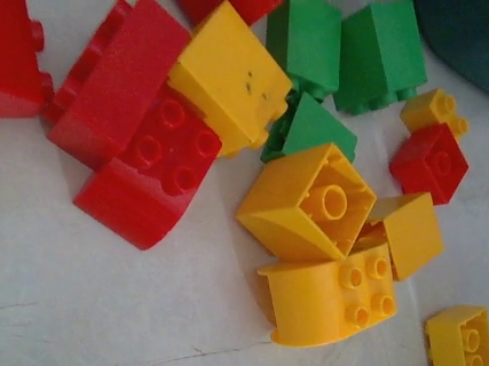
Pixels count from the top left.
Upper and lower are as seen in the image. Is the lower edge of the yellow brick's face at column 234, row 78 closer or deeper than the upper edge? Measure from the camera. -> Closer
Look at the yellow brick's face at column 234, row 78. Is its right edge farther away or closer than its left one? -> Farther away
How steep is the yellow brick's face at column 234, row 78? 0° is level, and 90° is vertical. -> 0 deg
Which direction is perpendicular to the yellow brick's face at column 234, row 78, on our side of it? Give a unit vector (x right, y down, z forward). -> x=0.59, y=-0.16, z=-0.79
